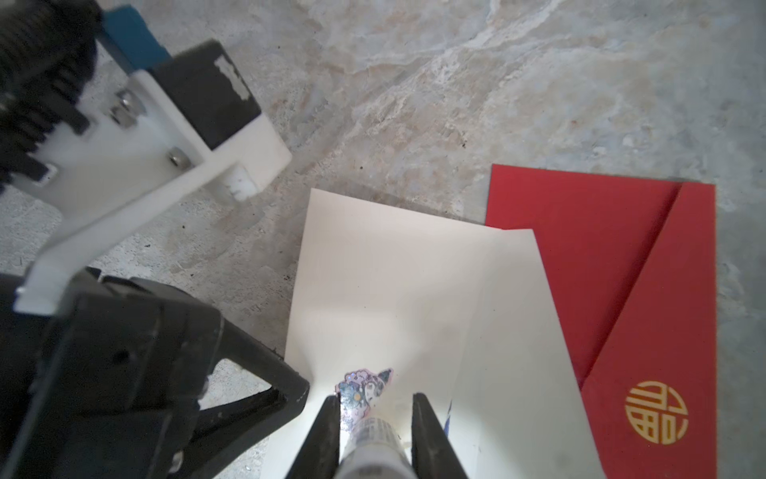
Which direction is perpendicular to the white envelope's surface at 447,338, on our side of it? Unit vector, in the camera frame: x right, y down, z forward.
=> (-0.07, -0.26, -0.96)
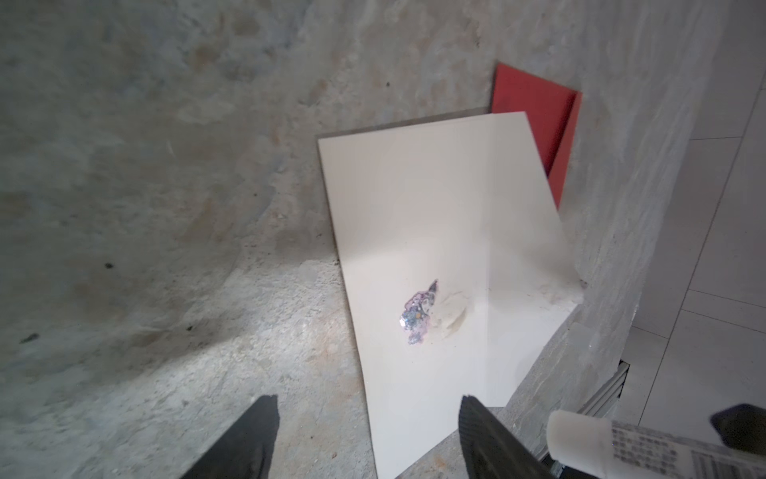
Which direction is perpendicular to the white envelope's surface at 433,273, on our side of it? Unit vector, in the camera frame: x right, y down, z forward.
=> (0.55, 0.20, -0.81)
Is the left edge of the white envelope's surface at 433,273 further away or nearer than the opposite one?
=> Nearer
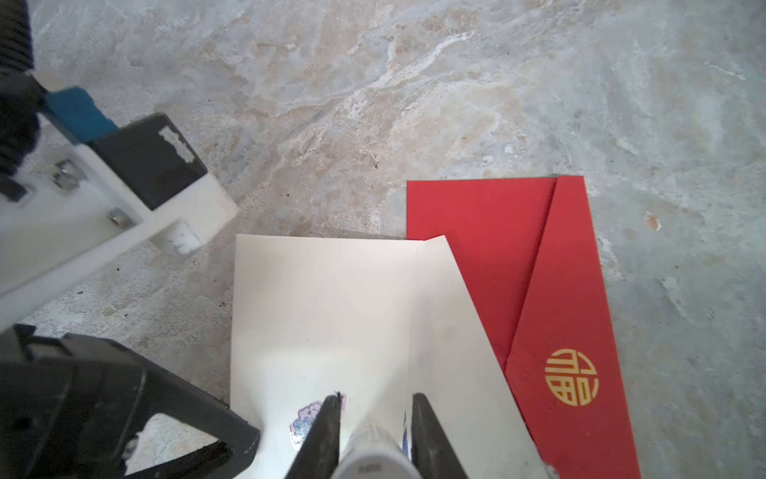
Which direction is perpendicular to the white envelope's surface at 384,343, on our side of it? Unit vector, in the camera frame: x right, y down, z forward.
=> (-0.02, -0.35, -0.94)
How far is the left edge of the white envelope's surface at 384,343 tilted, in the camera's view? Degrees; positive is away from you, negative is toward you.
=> 1
